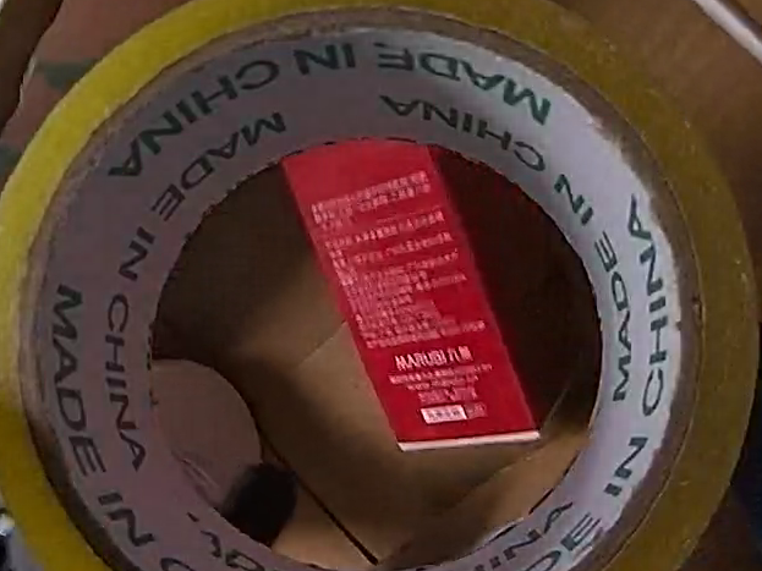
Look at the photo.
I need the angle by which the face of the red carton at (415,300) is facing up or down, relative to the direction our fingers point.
4 deg up.
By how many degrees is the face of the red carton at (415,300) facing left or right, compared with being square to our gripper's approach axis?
31 deg left.
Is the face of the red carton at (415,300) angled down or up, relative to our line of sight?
Down.
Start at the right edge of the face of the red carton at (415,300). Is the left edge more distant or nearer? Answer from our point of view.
More distant.
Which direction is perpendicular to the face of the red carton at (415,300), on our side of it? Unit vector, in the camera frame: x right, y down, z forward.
(-0.49, 0.40, -0.78)
